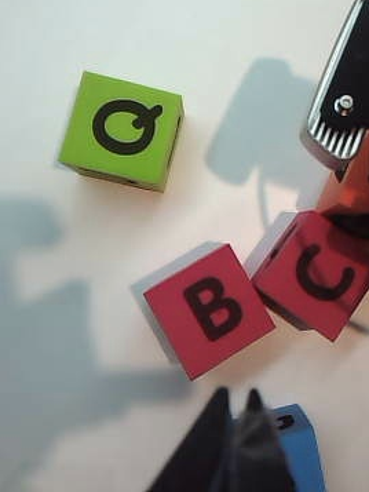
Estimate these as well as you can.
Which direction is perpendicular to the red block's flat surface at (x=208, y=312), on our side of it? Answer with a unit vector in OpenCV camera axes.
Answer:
x=-0.03, y=-0.01, z=-1.00
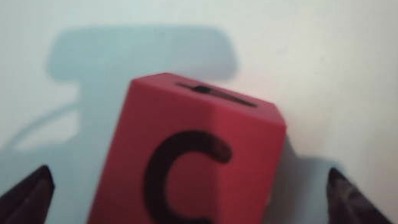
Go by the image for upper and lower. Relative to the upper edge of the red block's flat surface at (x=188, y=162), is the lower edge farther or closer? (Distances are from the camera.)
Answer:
farther
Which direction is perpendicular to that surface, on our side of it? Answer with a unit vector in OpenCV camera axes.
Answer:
x=-0.13, y=0.11, z=-0.99
